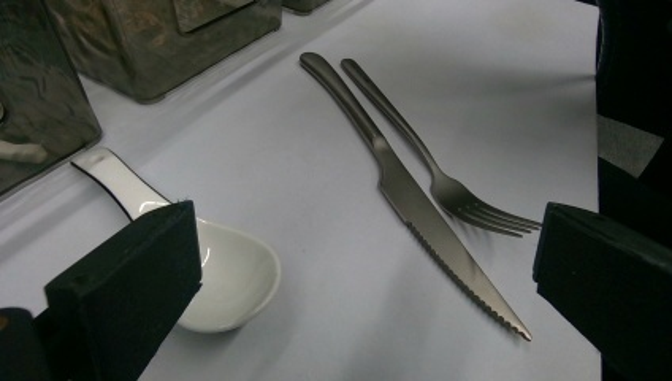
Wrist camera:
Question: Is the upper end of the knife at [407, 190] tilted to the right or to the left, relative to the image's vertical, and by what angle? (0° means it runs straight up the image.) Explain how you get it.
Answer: Ends: upper [310, 47]; lower [515, 349]
Result: Left by 34°

